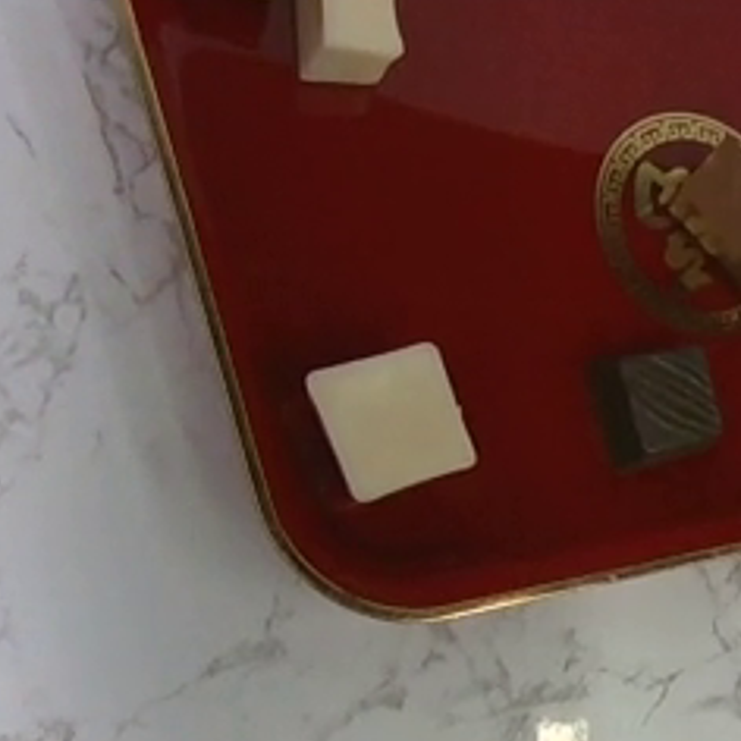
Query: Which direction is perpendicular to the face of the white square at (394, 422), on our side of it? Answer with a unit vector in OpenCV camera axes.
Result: x=0.20, y=-0.17, z=-0.97
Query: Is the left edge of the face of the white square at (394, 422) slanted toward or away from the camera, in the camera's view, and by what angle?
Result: 12 degrees toward
